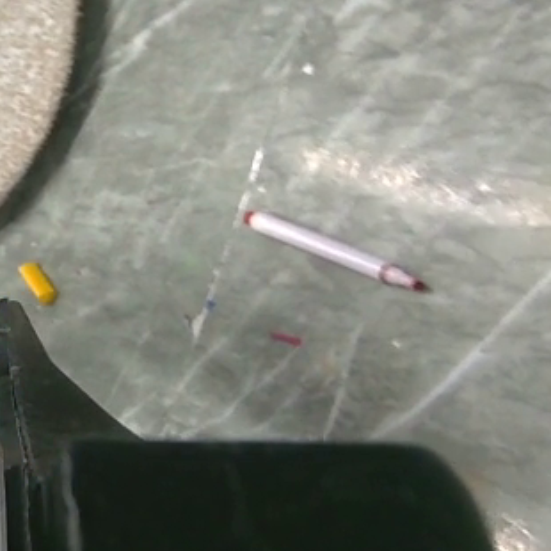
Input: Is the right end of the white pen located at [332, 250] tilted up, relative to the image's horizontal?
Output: no
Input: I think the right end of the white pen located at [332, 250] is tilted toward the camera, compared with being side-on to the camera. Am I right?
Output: yes
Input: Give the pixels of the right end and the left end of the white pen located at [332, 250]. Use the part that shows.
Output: [429, 288] and [245, 215]
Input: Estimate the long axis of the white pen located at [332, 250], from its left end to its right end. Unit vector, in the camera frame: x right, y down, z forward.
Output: (0.77, 0.37, -0.52)
